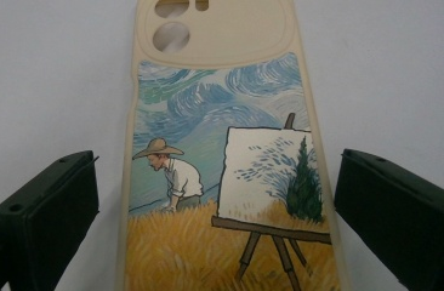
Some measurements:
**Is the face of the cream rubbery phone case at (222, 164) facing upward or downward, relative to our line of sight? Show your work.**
Normal (right, down, forward): [0.05, -0.37, -0.93]
Result: up

